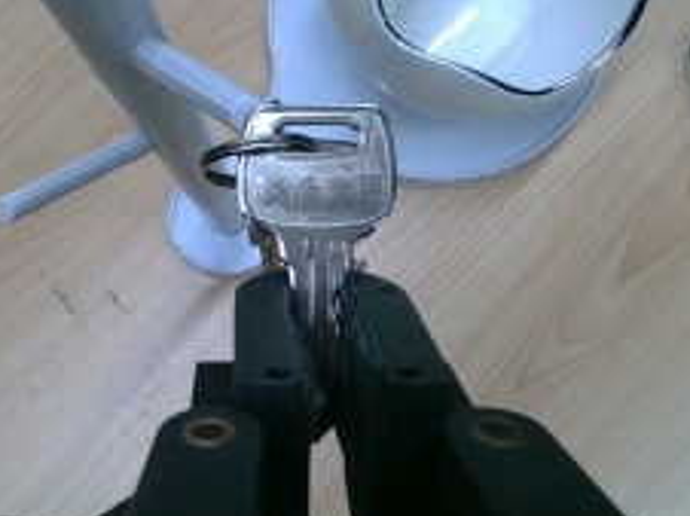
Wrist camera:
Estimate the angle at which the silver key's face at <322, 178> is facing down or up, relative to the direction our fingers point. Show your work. Normal (right, down, forward): x=0.11, y=-0.09, z=-0.99
Fingers: x=-0.14, y=-0.25, z=0.96
Result: Up by 20 deg
